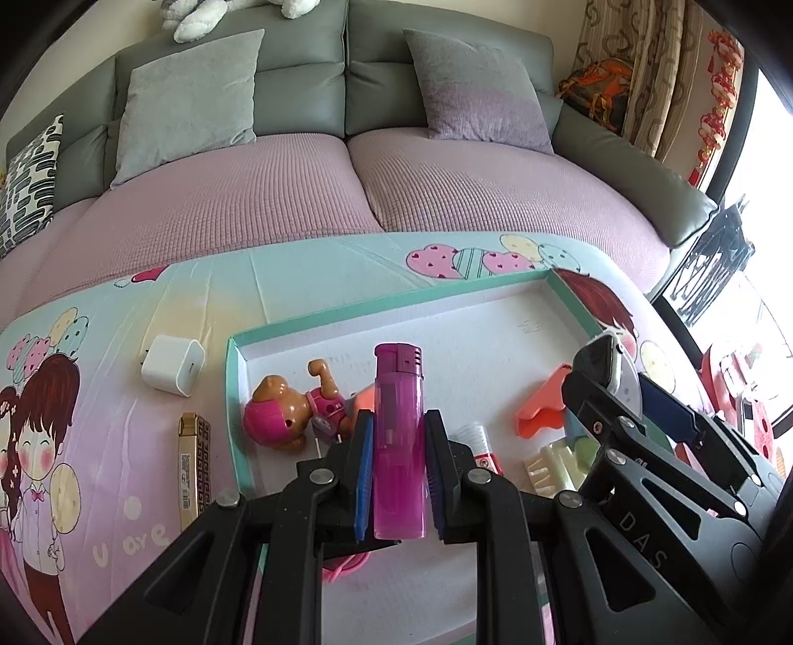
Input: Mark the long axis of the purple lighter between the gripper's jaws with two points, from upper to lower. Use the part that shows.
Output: (396, 343) and (401, 539)
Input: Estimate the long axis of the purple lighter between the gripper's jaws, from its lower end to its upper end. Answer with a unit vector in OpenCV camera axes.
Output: [-0.02, -0.90, 0.45]
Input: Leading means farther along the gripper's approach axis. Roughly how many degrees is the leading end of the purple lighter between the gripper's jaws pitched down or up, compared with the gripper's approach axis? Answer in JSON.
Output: {"direction": "up", "degrees": 52}
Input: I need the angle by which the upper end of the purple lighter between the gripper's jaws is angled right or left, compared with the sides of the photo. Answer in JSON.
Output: {"direction": "left", "degrees": 1}
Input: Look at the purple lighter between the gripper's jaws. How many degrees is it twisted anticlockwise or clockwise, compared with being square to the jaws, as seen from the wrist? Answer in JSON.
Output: {"direction": "anticlockwise", "degrees": 2}
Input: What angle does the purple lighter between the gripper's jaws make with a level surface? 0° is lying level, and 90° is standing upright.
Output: 13°
